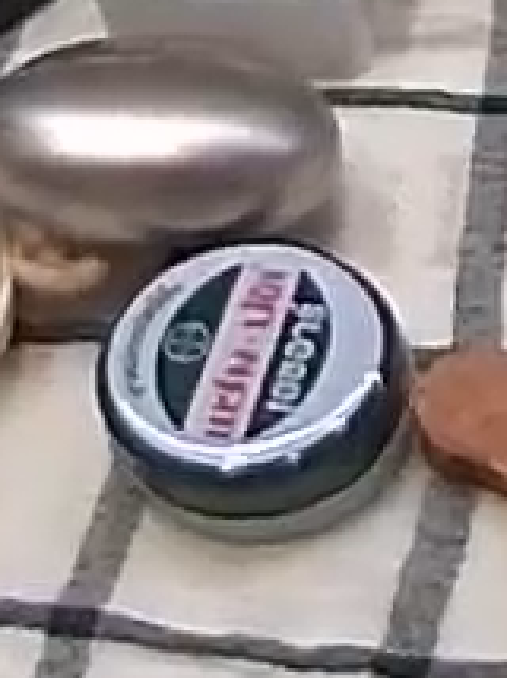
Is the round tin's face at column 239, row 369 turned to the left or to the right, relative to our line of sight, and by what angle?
15 degrees left.
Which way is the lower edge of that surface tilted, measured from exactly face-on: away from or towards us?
Towards.
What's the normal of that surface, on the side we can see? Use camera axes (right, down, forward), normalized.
x=-0.21, y=-0.60, z=-0.77
